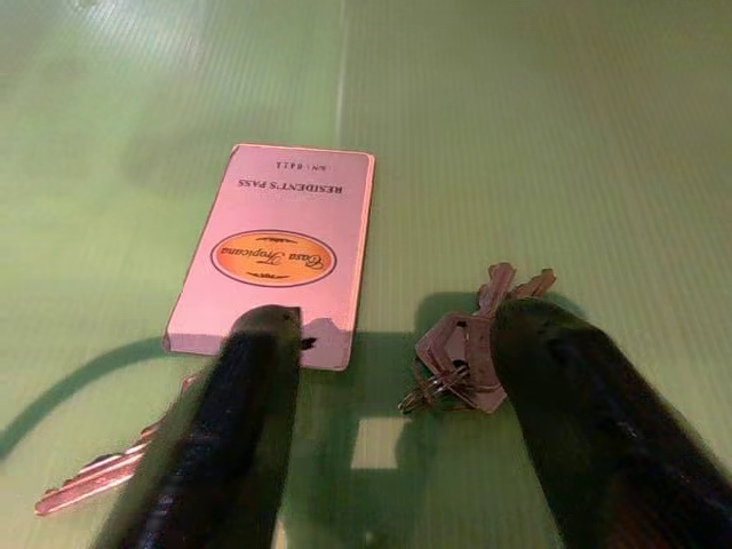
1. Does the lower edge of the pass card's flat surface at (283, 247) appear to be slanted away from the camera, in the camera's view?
no
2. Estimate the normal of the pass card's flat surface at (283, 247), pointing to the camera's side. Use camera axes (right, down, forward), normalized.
x=0.01, y=-0.52, z=-0.86
